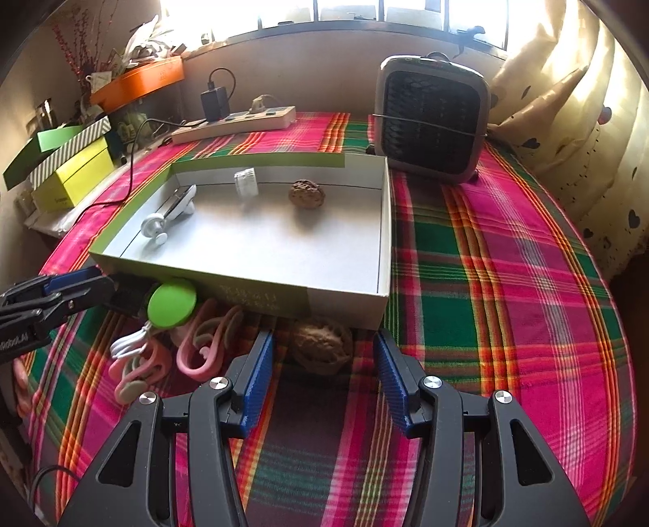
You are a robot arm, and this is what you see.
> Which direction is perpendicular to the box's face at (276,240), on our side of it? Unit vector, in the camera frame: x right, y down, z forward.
(-0.04, -0.65, -0.76)
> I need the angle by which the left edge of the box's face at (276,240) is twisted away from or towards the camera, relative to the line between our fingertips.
Away by 3 deg.
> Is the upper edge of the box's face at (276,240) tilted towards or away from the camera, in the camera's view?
Away.
